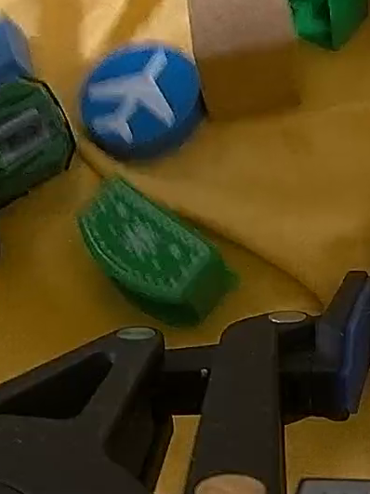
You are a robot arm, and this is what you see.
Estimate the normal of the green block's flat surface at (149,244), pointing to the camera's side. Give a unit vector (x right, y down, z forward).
(-0.22, -0.37, -0.90)
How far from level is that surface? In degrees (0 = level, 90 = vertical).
3 degrees
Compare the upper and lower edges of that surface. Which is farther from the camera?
The upper edge
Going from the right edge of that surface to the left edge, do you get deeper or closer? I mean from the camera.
Deeper
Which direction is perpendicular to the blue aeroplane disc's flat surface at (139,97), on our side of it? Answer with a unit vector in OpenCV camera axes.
(-0.21, -0.44, -0.88)
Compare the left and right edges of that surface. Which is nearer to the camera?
The right edge
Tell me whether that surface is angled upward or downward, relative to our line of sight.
Upward
